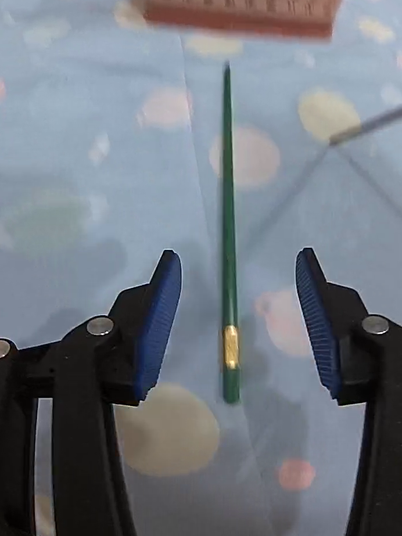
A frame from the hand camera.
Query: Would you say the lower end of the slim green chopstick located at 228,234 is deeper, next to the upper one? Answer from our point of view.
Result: No
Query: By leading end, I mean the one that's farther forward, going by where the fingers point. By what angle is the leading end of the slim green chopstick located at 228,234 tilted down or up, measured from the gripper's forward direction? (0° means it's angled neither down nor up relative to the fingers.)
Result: 40 degrees up
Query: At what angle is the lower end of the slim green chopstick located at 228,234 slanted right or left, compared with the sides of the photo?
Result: 1 degree right
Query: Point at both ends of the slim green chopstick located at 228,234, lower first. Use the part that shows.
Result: 231,403 and 226,63
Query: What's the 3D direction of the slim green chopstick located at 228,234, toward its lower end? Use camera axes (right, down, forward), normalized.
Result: x=-0.02, y=0.95, z=-0.31
